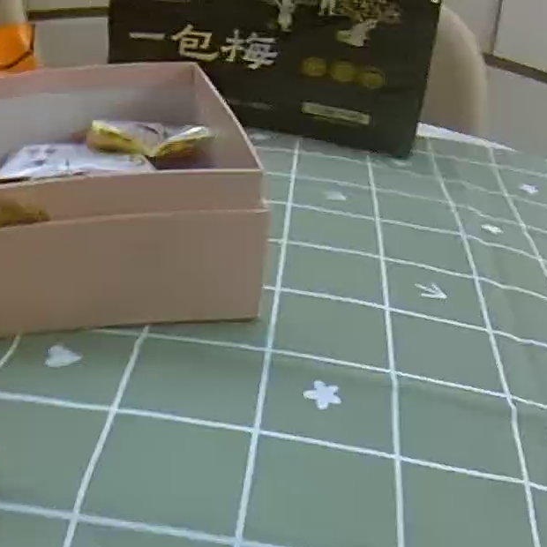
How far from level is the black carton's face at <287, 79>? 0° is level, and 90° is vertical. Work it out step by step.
Normal (right, down, forward): x=-0.21, y=0.27, z=-0.94
Up: x=0.11, y=-0.86, z=-0.50
Result: 77 deg.
